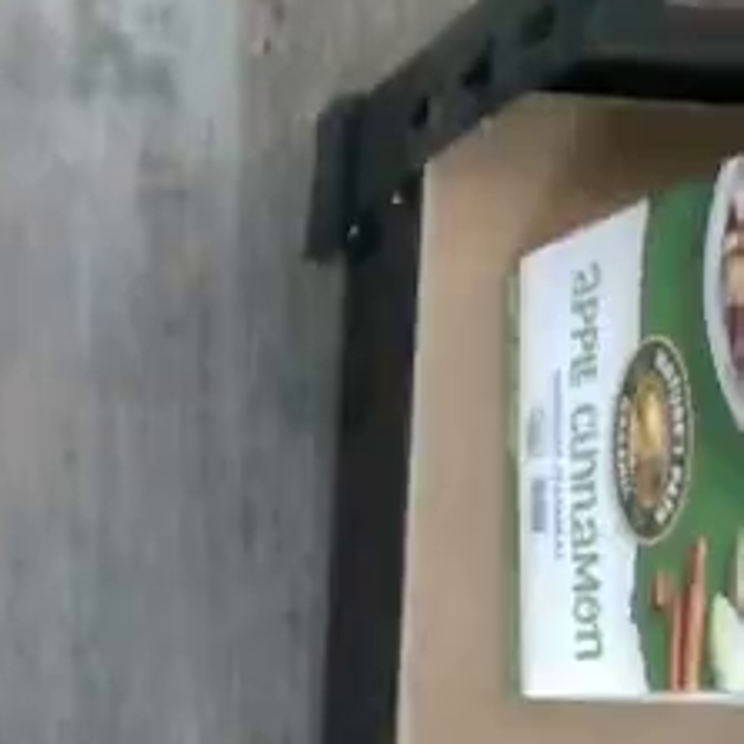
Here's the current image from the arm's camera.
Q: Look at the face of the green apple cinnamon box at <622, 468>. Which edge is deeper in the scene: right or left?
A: the left edge
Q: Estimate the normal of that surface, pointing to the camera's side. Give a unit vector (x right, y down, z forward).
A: [-0.94, -0.01, -0.35]
